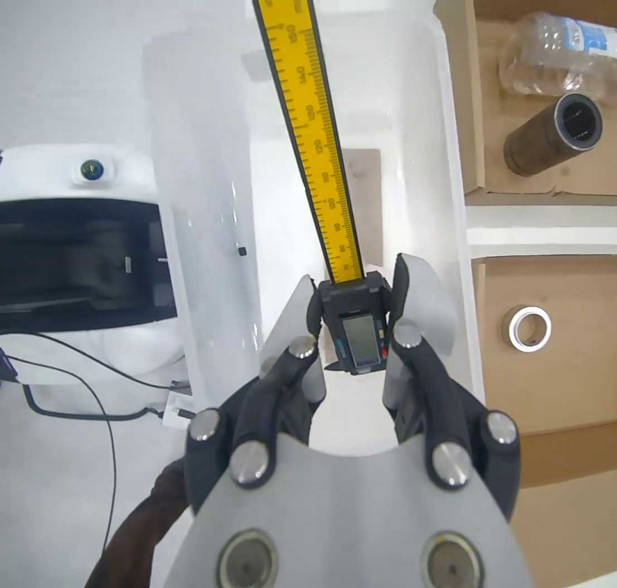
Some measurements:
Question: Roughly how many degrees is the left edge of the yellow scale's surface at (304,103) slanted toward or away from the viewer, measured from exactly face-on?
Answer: 3 deg away from the viewer

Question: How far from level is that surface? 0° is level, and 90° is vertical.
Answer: 32 deg

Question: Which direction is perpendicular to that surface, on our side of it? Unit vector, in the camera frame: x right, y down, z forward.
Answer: (-0.03, 0.62, -0.79)

